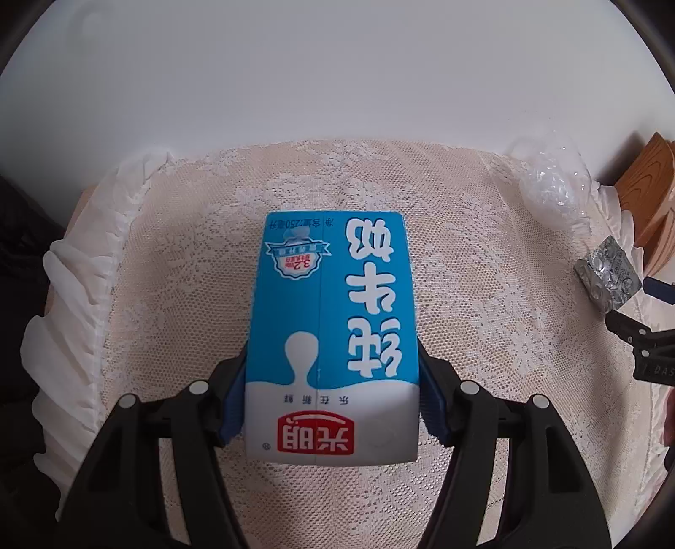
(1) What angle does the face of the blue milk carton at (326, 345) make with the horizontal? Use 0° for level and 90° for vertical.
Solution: 5 degrees
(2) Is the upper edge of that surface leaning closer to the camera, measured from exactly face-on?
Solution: no
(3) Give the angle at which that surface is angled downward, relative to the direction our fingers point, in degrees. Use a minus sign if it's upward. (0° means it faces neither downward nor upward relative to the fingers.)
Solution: -40
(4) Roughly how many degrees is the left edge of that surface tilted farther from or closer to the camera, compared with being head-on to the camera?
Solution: farther from the camera by 2 degrees
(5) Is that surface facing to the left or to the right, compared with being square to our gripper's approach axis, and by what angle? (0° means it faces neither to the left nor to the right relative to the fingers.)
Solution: to the left by 2 degrees
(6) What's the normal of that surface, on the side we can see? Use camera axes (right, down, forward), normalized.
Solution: x=0.00, y=-0.43, z=-0.90
